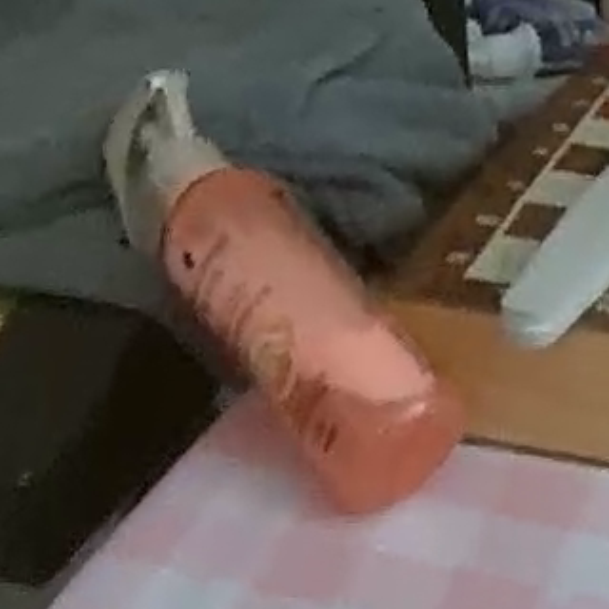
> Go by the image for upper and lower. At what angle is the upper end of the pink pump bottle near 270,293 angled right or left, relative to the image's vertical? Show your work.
Ends: upper 119,105; lower 428,479
Result: Left by 40°.
